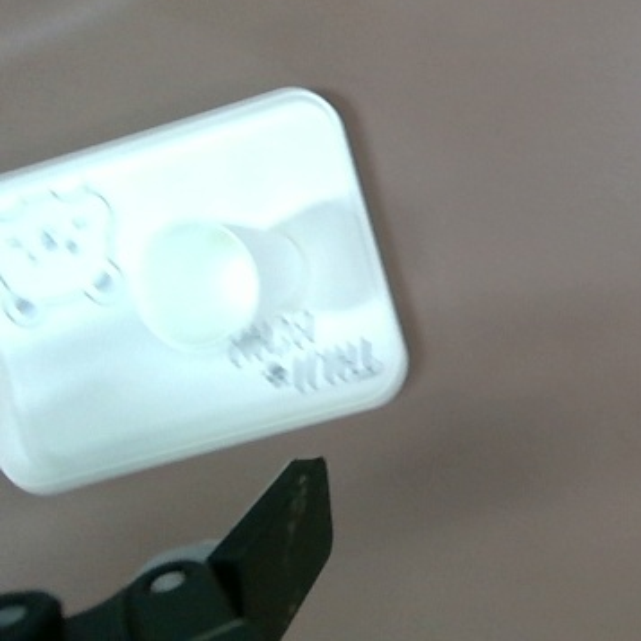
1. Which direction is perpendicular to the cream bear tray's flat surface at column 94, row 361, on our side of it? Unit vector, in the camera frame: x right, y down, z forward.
x=-0.42, y=0.16, z=-0.89
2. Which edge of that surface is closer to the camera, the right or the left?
Right.
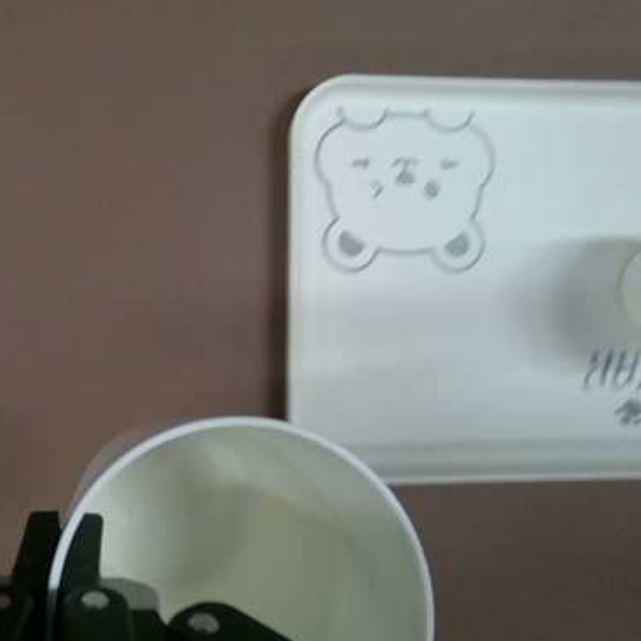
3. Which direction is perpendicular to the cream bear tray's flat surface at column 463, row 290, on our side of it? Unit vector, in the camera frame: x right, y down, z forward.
x=0.38, y=0.03, z=-0.92
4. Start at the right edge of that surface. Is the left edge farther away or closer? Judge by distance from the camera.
Closer.
